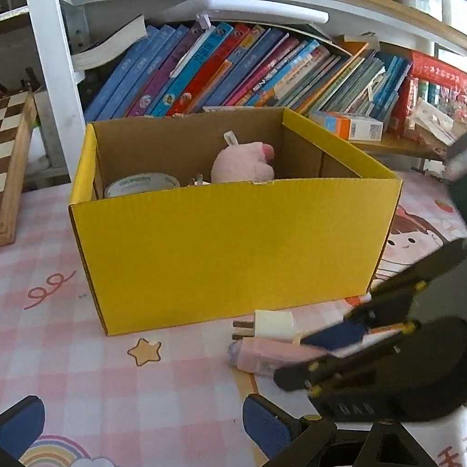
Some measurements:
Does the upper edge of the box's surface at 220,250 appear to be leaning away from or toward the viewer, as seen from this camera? toward the viewer
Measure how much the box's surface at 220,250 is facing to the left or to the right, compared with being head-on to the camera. to the right by 18 degrees
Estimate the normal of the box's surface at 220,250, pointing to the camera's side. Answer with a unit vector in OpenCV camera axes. [0.29, 0.54, -0.79]
